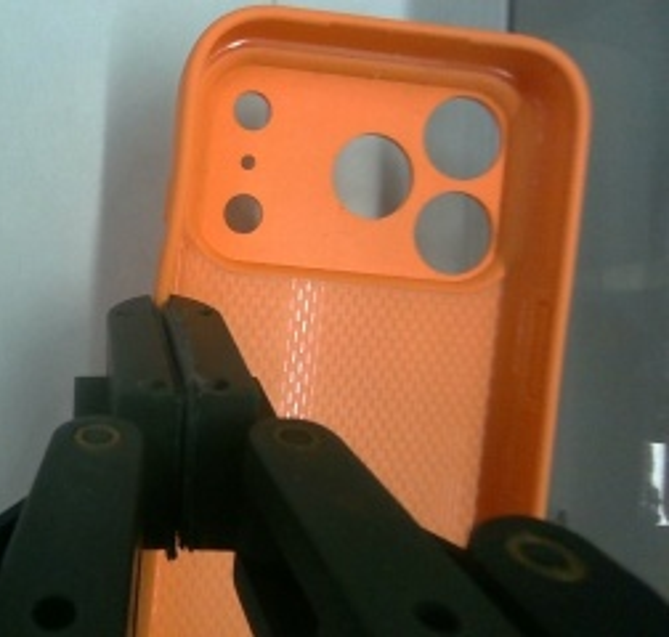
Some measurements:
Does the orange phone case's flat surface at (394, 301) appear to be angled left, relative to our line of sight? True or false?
False.

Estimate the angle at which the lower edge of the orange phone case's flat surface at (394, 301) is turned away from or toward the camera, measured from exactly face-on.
Away by 4°.

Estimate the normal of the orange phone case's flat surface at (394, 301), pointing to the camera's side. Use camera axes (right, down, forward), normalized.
x=0.32, y=0.09, z=-0.94

